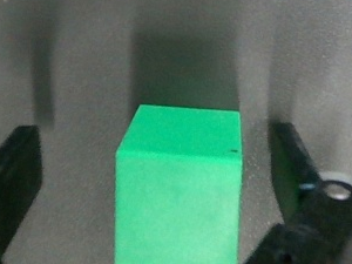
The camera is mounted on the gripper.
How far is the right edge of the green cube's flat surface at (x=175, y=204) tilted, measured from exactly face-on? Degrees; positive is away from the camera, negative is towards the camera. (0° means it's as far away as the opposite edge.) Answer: -7
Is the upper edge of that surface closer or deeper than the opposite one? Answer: Closer.
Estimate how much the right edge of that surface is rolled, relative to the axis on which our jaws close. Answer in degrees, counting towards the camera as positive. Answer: 5
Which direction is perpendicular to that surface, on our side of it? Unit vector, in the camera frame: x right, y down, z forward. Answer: x=-0.10, y=0.37, z=-0.92
